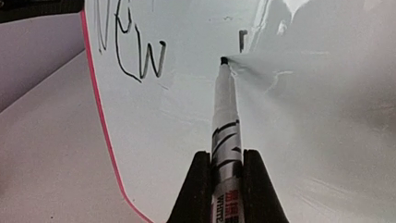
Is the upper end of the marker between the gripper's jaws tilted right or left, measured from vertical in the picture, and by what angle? 0°
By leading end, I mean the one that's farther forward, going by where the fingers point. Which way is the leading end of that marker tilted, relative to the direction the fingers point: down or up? down
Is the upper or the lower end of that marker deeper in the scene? upper
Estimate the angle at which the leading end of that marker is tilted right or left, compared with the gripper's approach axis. left by 1°
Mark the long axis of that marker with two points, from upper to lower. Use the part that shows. (225, 57) and (227, 222)
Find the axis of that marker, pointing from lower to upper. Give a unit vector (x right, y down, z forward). x=0.07, y=-0.59, z=0.80
